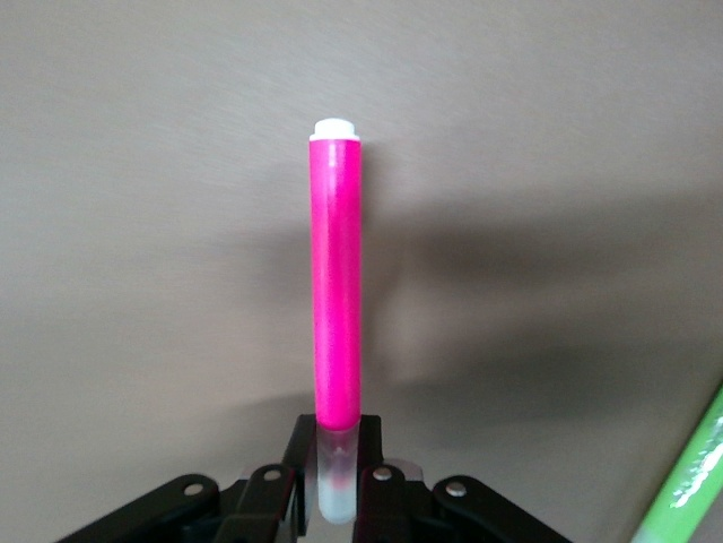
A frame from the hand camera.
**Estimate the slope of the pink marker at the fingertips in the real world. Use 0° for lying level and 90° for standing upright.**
4 degrees

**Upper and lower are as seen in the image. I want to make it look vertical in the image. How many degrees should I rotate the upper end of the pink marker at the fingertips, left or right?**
turn it right by 1 degree

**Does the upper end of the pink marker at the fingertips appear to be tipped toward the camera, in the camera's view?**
yep

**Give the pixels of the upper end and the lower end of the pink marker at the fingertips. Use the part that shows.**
(x=334, y=119) and (x=338, y=430)

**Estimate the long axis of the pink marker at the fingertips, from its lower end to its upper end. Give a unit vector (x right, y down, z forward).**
[-0.01, -0.99, -0.16]

